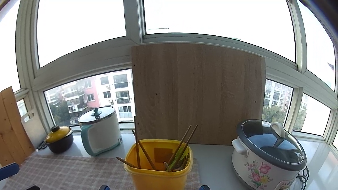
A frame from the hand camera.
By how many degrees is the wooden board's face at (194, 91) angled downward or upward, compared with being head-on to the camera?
4 degrees down

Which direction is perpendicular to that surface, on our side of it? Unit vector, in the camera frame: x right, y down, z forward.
x=-0.06, y=0.10, z=-0.99

